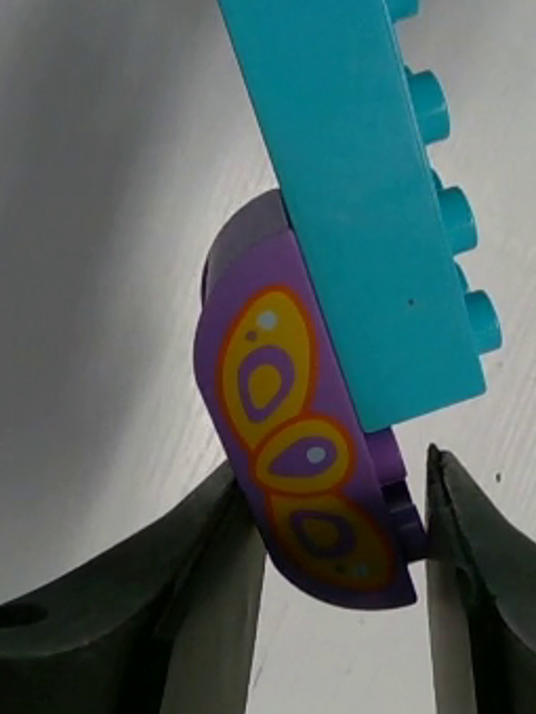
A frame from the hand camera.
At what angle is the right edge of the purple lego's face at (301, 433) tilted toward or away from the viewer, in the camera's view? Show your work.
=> Normal (right, down, forward): (-0.04, 0.35, -0.94)
Result: 0°
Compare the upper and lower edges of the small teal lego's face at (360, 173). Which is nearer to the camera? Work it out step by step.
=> Normal (right, down, forward): (-0.01, 0.36, -0.93)
Result: Upper
